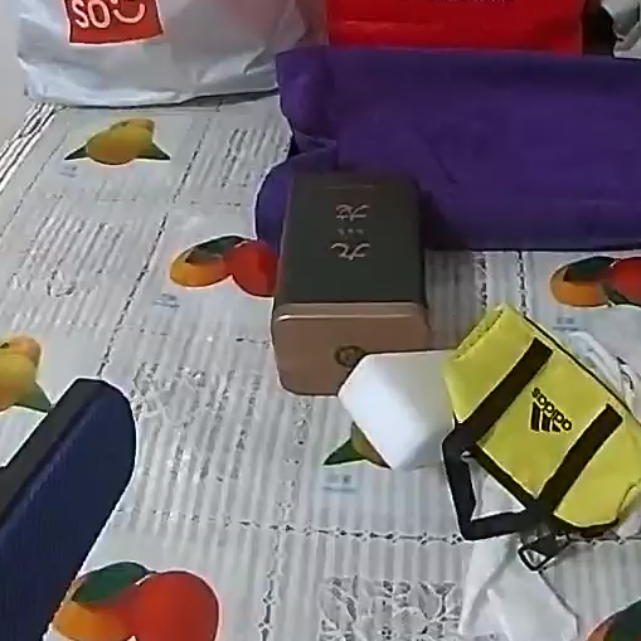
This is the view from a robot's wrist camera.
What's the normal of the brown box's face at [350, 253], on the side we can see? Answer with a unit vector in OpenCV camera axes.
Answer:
x=-0.08, y=-0.67, z=-0.74
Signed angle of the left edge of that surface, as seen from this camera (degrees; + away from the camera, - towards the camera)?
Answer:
4
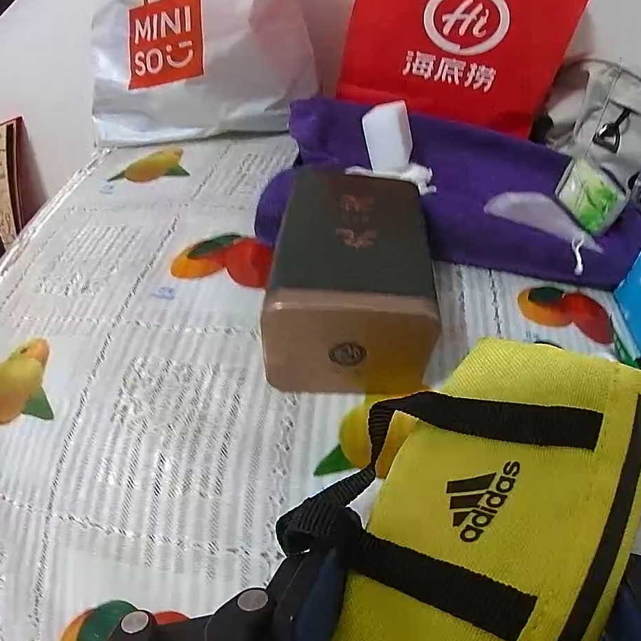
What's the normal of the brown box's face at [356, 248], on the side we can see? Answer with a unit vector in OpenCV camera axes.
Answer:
x=0.02, y=-0.66, z=-0.75
